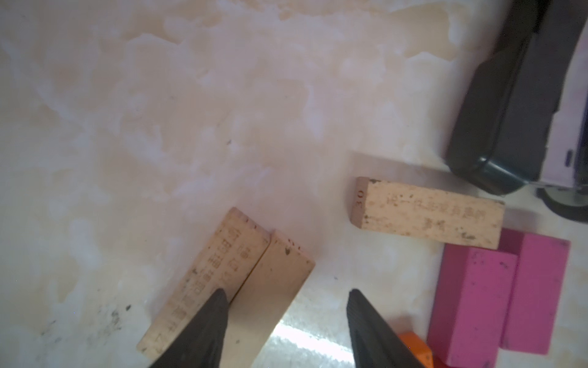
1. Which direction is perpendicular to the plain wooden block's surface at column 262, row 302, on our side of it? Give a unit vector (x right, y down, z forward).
(0.08, 0.05, -1.00)
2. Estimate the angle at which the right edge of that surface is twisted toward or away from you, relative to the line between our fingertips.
3 deg away from me
